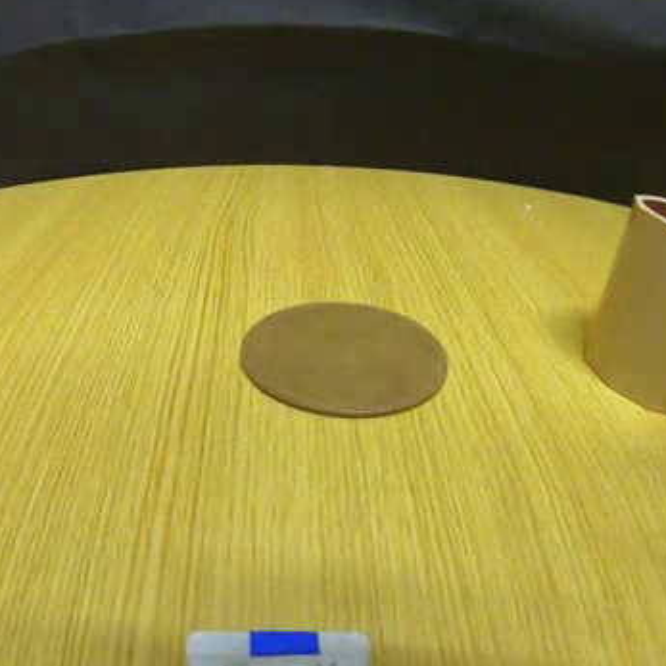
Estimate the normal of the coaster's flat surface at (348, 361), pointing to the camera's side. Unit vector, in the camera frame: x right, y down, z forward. x=0.07, y=-0.84, z=-0.53
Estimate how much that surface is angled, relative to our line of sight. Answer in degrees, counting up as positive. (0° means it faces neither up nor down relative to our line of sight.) 55
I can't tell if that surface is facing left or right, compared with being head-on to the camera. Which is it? Right.
